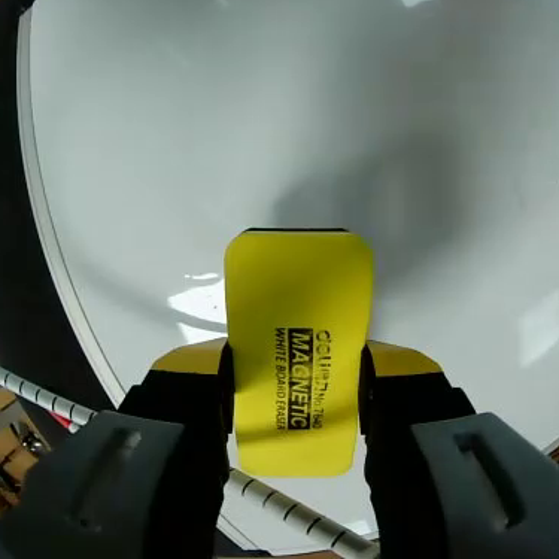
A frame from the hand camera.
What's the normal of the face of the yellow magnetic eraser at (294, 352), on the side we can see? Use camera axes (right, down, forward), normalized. [-0.06, 0.18, -0.98]
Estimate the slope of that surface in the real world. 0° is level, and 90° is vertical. 3°
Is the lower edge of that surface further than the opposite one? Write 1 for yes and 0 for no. 1
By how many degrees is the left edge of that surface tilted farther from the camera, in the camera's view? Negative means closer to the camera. 1
